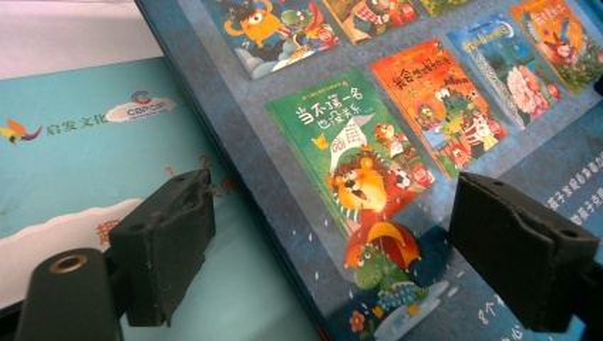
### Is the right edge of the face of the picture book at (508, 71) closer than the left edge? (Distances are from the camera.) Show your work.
Normal (right, down, forward): [0.23, -0.30, -0.93]
Result: no

